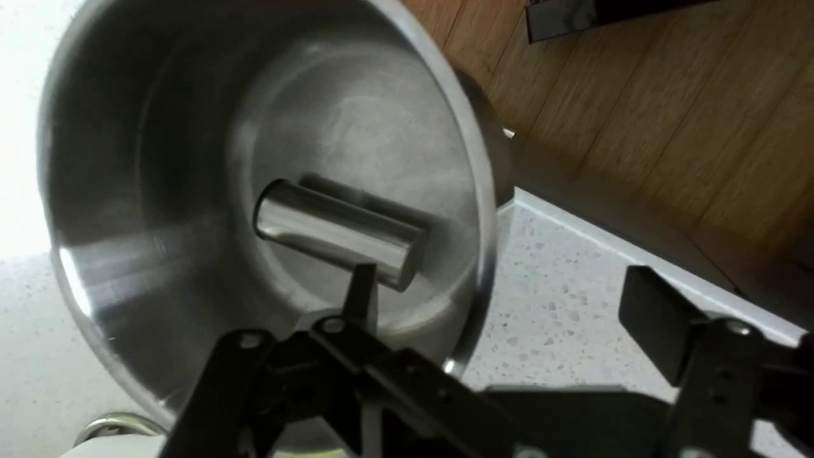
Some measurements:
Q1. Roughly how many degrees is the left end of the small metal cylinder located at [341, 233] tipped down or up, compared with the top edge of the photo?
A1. Up by 18°.

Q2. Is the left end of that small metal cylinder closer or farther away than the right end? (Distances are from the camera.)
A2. Farther away.

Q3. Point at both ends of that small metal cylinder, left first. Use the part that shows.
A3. [257, 205] and [421, 260]

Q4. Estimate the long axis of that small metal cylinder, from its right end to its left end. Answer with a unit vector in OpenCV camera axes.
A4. x=-0.92, y=-0.30, z=0.25

